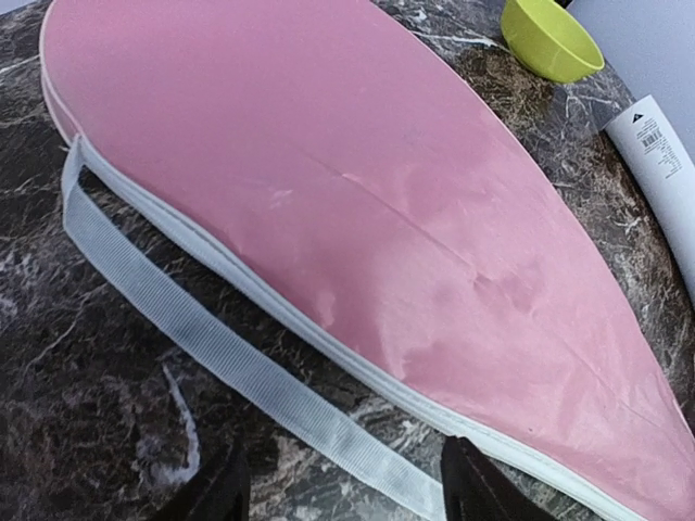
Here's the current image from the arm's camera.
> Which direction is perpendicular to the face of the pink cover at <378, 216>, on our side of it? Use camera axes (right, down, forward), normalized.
[0.29, -0.32, -0.90]
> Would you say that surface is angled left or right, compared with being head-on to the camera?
Right.
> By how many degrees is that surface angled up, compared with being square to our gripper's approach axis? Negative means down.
43
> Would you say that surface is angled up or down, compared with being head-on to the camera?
Up.
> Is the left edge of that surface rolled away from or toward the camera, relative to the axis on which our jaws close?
Toward the camera.
